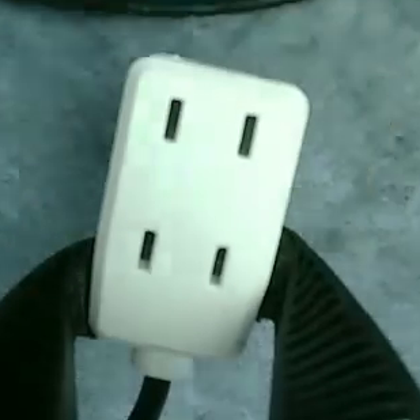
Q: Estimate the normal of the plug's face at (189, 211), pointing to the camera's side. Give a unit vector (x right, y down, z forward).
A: x=0.03, y=0.29, z=-0.96
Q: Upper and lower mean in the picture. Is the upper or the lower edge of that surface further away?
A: the lower edge
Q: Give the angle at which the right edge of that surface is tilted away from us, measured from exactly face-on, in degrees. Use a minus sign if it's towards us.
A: 0
